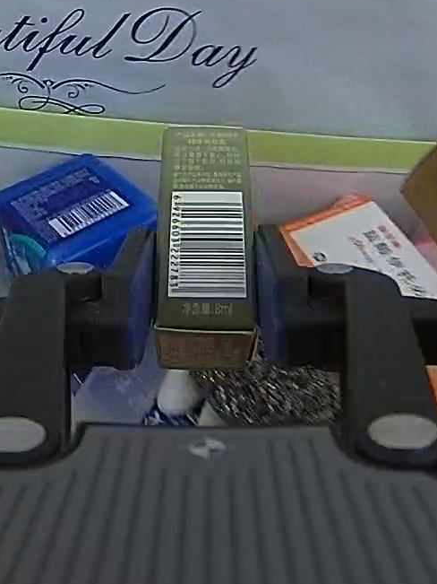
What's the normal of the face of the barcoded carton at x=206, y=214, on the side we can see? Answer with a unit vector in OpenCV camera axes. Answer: (0.01, -0.48, -0.88)
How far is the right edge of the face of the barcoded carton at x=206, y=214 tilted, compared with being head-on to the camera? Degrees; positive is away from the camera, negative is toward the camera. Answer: 0
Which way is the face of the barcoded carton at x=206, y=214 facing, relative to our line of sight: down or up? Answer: up
